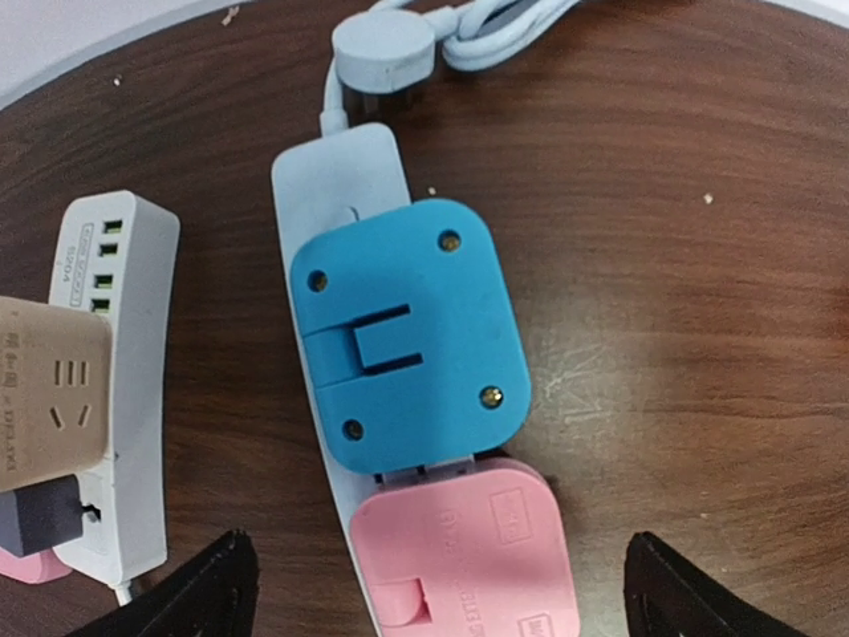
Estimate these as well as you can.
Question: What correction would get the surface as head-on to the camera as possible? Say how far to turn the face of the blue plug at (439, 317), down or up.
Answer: turn it 5° down

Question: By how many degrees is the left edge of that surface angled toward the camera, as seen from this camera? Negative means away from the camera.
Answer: -8

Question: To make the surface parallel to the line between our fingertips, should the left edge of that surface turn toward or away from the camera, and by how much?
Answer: turn it 7° toward the camera

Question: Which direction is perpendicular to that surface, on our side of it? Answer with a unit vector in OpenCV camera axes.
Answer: [-0.16, -0.09, -0.98]

